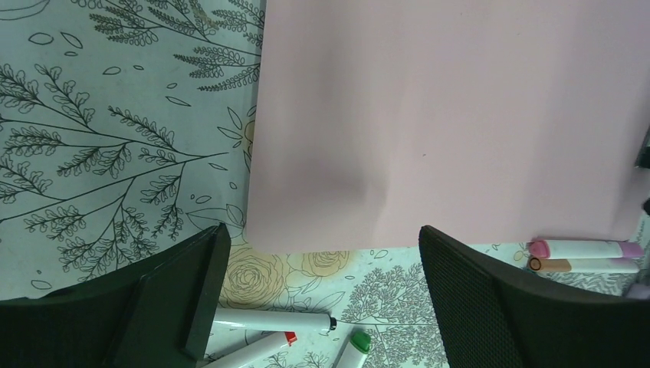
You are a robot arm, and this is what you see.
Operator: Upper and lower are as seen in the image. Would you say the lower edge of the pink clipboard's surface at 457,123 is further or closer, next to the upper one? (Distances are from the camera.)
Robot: further
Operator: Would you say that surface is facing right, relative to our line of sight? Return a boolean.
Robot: true
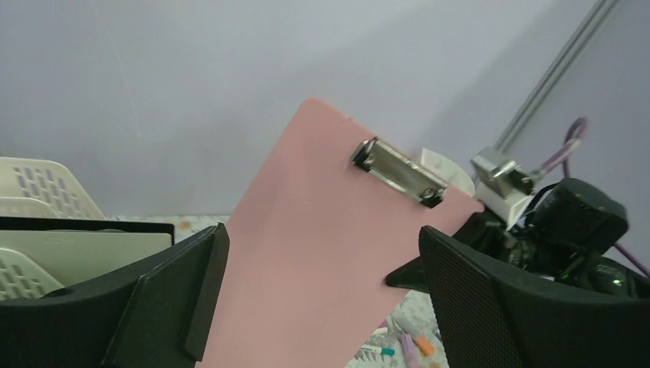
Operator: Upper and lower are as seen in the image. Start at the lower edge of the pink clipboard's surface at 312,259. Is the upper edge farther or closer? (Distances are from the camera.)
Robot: closer
